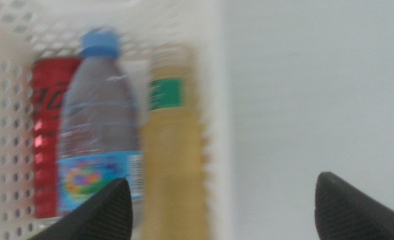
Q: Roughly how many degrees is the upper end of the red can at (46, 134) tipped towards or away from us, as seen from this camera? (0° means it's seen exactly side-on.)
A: 4° away
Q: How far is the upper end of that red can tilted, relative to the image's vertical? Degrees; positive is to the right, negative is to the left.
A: 2
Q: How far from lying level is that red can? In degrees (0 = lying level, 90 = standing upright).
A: 2°
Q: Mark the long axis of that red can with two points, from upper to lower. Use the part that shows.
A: (48, 53) and (44, 217)
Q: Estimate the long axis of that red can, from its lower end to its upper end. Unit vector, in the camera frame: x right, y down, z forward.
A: [-0.03, -0.99, 0.11]
